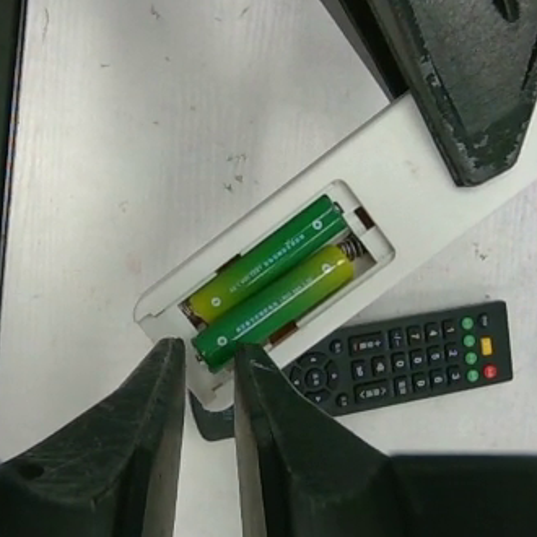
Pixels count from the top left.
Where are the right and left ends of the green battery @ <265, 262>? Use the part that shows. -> <340, 210> and <192, 314>
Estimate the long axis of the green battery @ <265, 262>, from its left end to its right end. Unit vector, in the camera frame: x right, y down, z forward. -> x=0.82, y=-0.58, z=-0.06
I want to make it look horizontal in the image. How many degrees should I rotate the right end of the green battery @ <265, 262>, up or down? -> turn it 35 degrees down
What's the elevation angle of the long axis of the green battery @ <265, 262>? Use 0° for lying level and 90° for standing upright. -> 12 degrees
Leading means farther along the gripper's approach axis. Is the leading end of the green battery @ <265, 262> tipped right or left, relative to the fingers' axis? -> right
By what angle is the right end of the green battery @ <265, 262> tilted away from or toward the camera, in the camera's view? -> 3 degrees toward
